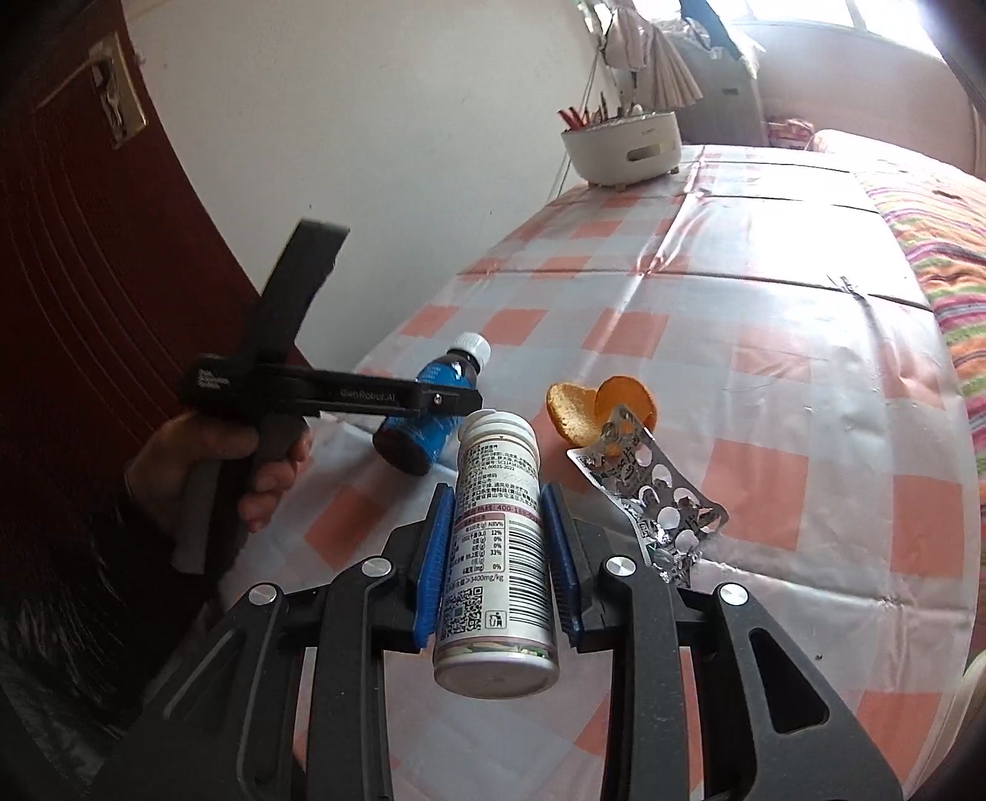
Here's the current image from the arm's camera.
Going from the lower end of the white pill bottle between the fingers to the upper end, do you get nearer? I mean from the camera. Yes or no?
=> No
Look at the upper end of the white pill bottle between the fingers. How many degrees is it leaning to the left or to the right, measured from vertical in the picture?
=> Right by 3°
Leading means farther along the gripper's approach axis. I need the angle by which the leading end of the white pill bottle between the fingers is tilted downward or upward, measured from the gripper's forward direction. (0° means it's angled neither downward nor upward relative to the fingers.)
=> Up by 16°
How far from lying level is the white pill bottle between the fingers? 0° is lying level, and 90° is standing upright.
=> 12°
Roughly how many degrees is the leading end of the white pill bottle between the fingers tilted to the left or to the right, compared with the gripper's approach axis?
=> Right by 3°
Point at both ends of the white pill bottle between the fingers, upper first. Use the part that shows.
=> column 503, row 410 and column 489, row 698
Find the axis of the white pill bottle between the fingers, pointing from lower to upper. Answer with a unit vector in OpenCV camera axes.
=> (0.05, -0.51, 0.86)
